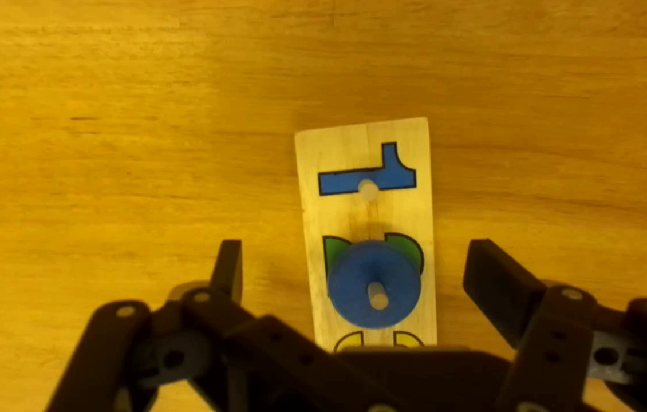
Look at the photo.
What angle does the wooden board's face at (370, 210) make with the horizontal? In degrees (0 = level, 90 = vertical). 2°
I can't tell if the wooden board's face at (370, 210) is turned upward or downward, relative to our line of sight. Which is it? downward
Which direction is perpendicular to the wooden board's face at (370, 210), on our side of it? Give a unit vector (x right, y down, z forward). x=-0.02, y=0.20, z=-0.98
